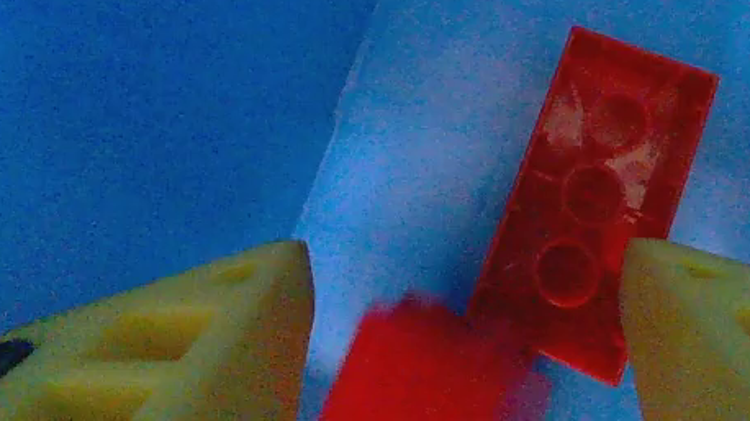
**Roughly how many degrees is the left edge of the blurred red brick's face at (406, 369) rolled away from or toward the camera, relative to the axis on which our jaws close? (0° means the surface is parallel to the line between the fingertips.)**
6° away from the camera.

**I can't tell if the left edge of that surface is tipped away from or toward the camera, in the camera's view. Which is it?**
Away from the camera.

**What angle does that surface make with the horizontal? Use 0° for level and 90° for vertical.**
10°.

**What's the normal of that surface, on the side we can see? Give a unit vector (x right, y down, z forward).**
[-0.24, -0.13, -0.96]

